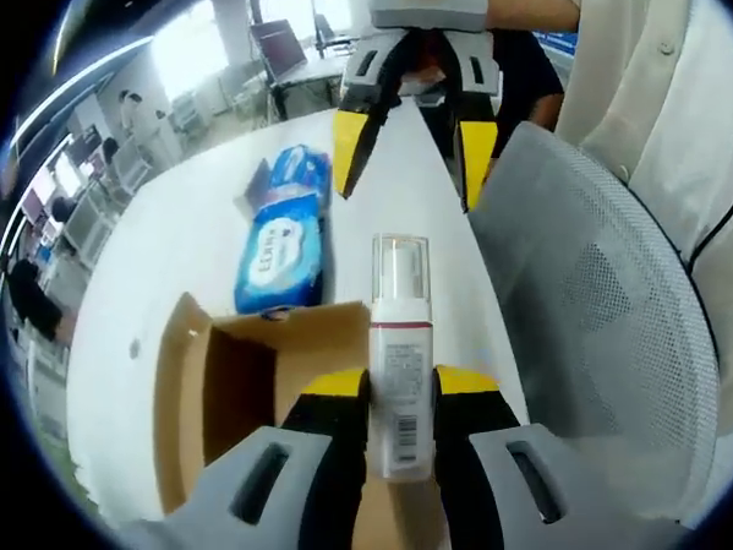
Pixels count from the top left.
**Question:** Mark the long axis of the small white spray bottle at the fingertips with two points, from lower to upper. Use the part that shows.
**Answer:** (401, 480) and (399, 234)

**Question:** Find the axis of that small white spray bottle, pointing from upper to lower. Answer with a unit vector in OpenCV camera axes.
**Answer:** x=-0.04, y=0.95, z=-0.30

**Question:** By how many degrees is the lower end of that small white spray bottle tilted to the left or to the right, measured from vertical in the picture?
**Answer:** 0°

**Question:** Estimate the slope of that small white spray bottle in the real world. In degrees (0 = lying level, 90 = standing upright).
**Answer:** 15°

